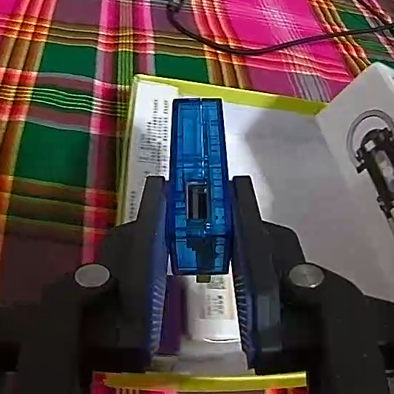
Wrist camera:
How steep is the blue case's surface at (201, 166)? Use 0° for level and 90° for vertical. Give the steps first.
Normal (right, down, forward): x=-0.06, y=-0.56, z=-0.83
Up: x=0.24, y=-0.57, z=-0.79
Result: 17 deg
